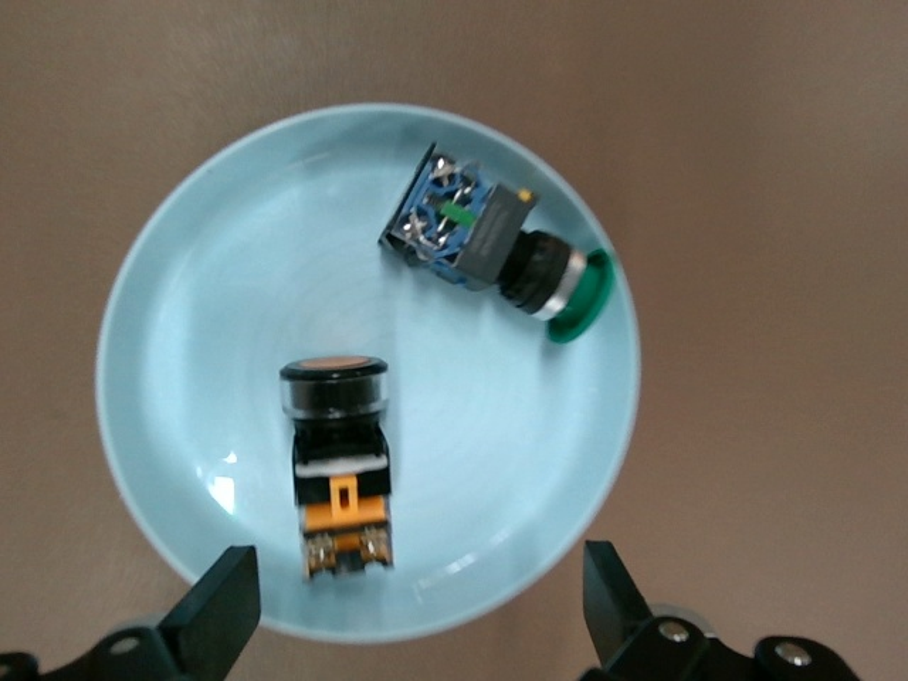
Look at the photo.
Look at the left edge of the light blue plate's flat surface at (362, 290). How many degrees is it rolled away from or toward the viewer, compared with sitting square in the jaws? 16° toward
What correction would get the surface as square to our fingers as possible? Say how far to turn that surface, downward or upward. turn it 1° up
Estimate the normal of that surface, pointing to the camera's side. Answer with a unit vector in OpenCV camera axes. (0.26, 0.09, -0.96)
